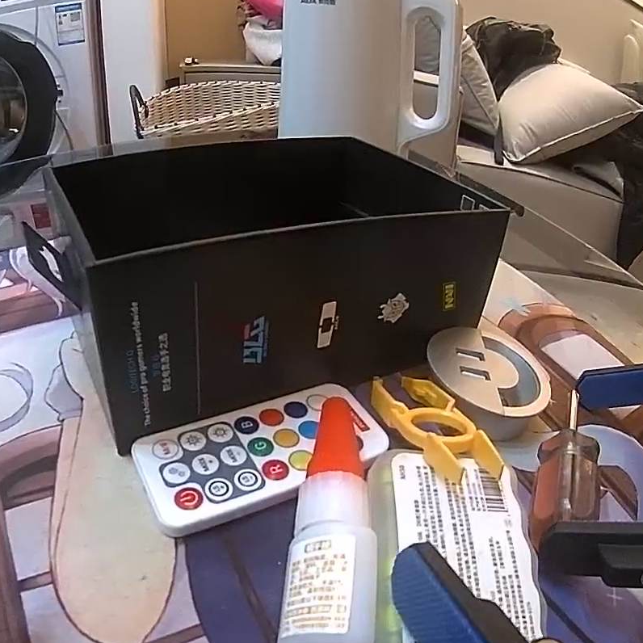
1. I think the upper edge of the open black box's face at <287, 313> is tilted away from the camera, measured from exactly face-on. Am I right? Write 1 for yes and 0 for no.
0
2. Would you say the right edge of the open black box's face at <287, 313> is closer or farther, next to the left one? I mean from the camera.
farther
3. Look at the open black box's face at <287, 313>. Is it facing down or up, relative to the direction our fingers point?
down
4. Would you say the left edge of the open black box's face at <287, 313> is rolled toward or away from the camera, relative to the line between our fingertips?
toward
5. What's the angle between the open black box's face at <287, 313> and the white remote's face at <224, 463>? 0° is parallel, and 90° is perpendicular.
89 degrees
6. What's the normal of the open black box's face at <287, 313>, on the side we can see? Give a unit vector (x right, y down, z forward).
x=0.54, y=0.49, z=-0.68
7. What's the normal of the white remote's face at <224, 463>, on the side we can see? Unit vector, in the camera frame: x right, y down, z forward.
x=0.13, y=-0.83, z=-0.54
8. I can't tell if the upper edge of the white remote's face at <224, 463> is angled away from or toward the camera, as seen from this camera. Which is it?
away
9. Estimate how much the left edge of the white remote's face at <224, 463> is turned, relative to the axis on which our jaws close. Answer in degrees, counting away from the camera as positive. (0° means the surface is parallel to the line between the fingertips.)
3
